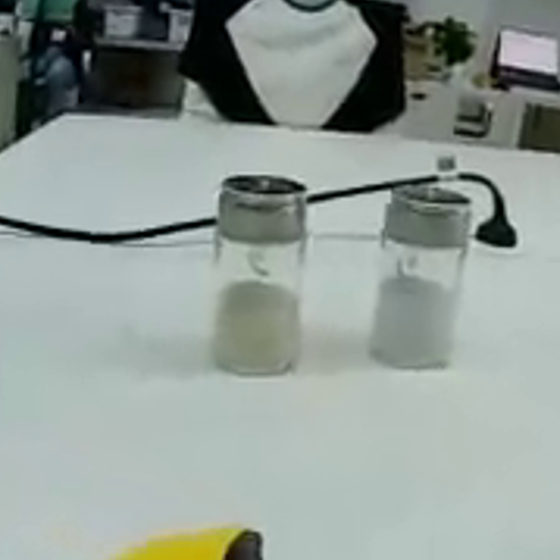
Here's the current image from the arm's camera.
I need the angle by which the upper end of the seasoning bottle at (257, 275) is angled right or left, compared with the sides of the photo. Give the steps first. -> Ends: upper (266, 175); lower (254, 374)
Result: 3 degrees right.
